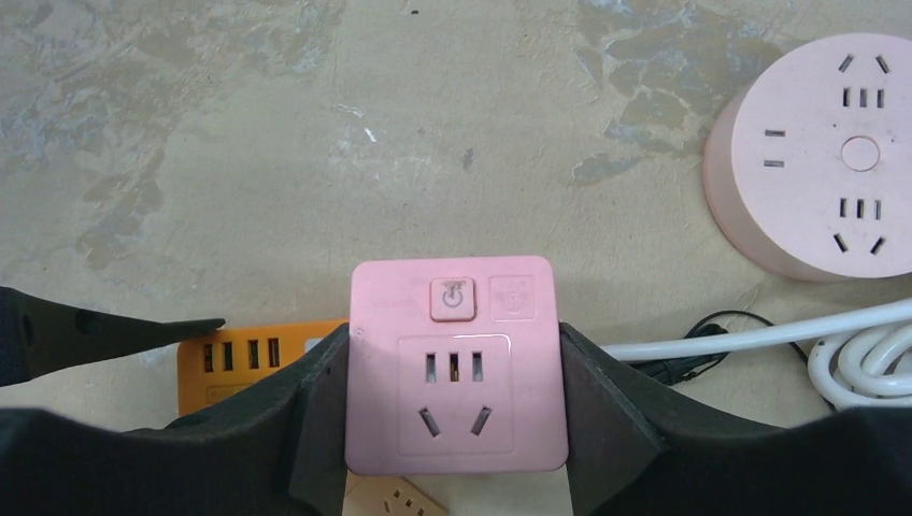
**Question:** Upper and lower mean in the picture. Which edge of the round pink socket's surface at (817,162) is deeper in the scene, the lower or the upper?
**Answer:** upper

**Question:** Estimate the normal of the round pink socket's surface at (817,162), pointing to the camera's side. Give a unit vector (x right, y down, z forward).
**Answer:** x=-0.11, y=-0.10, z=-0.99

